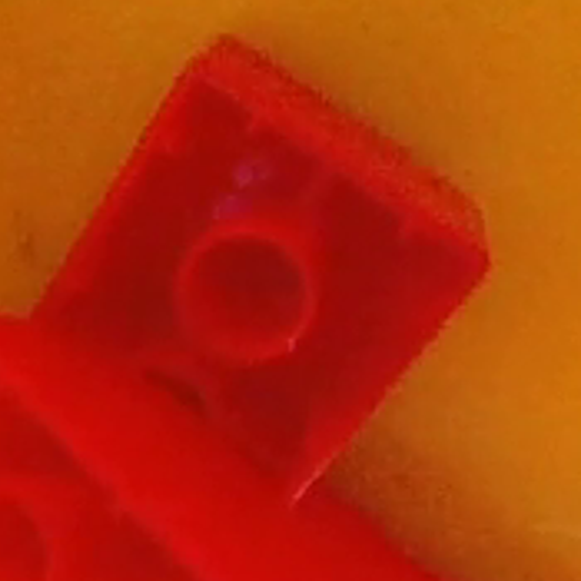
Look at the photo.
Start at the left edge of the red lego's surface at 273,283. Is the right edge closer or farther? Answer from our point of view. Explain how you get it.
Normal (right, down, forward): (-0.23, 0.20, -0.95)
Result: Closer.
